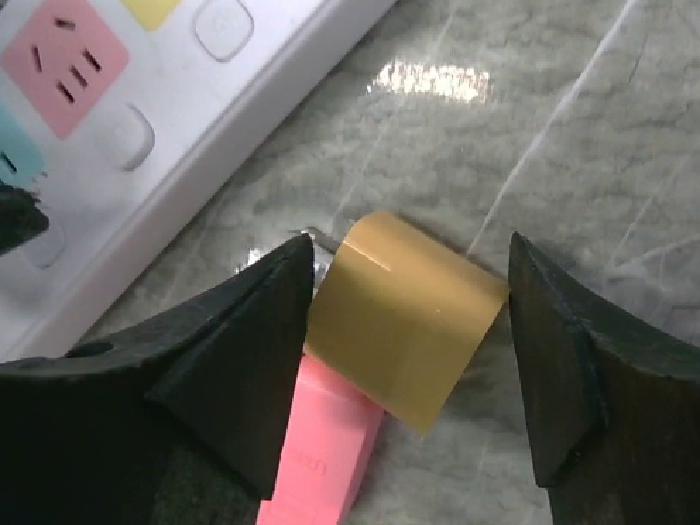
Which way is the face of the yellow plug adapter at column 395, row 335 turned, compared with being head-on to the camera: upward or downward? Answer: downward
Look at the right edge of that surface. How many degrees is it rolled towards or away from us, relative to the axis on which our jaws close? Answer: 15° towards us
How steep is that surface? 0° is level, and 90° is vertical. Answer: 4°
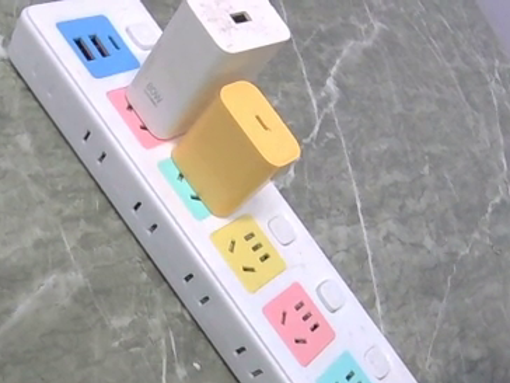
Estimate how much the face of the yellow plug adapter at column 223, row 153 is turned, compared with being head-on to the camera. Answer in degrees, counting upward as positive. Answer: -17
